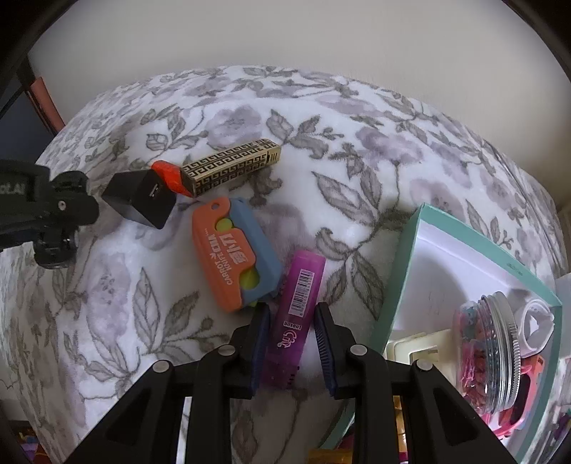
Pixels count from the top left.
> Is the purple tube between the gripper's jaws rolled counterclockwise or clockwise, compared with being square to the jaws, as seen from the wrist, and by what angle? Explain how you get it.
Ends: upper (310, 251); lower (275, 386)
Axis, lower to upper (right, down, forward): [0.26, -0.87, 0.42]
Fingers: [0.02, -0.17, 0.99]
Result: 18° clockwise.
